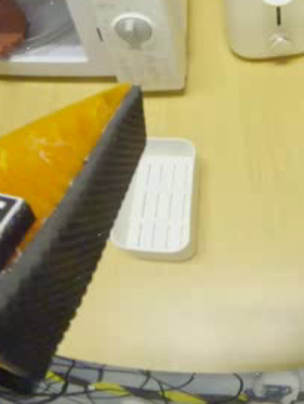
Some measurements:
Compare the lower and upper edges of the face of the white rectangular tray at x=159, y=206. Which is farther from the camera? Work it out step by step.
Normal (right, down, forward): x=-0.14, y=-0.47, z=-0.87
Result: upper
